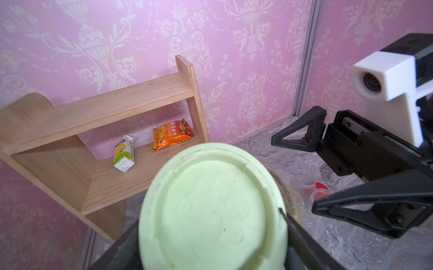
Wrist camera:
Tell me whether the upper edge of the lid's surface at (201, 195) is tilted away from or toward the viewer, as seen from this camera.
Away
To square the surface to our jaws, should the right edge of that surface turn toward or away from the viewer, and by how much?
Turn it 2° toward the viewer
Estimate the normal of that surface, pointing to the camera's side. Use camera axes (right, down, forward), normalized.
(0.03, -0.53, -0.85)
